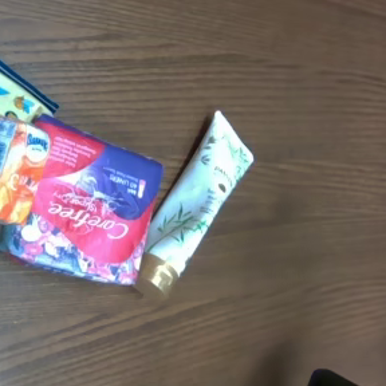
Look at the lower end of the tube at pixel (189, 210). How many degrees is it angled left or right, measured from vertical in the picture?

31 degrees left

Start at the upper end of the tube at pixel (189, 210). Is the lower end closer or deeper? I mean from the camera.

closer

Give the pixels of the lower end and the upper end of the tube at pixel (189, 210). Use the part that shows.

(140, 293) and (241, 121)

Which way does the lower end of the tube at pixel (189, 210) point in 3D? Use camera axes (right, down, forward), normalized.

(-0.42, 0.73, -0.54)

